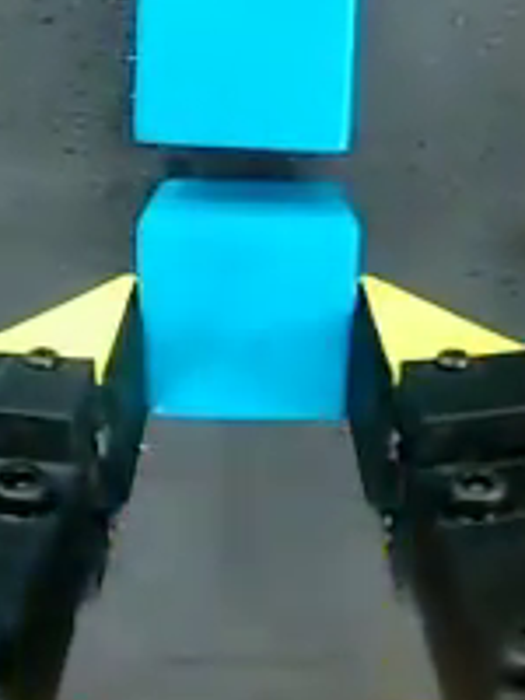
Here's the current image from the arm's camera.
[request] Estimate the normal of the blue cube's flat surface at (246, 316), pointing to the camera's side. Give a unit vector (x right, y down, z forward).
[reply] (-0.01, 0.45, -0.89)
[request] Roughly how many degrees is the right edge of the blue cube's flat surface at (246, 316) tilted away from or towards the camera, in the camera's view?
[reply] 2 degrees towards the camera
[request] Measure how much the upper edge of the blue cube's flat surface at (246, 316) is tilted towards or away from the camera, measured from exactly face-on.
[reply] 24 degrees towards the camera
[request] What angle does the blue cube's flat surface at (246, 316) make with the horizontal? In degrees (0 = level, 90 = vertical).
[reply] 2 degrees
